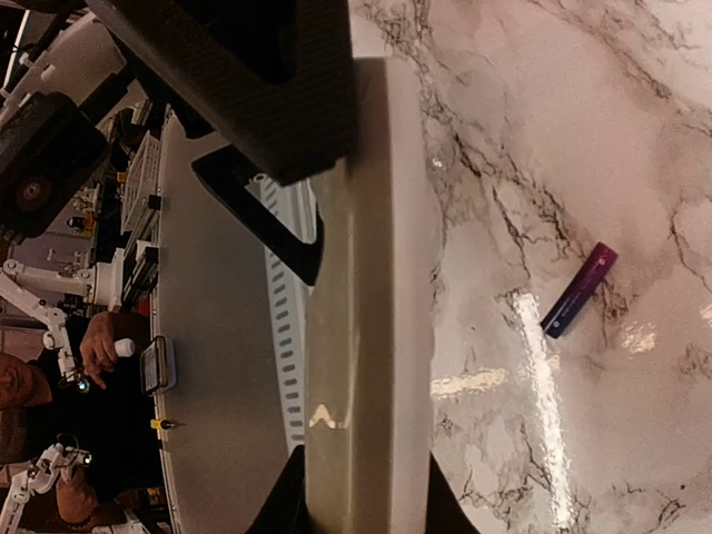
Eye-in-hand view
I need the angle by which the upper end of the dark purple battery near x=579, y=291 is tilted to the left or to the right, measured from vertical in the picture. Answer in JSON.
{"direction": "right", "degrees": 37}
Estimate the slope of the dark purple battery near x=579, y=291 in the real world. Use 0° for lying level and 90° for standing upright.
0°
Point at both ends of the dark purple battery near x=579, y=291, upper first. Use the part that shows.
x=610, y=248 and x=546, y=333
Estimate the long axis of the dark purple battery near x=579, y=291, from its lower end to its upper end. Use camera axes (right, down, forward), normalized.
[0.47, -0.80, -0.38]
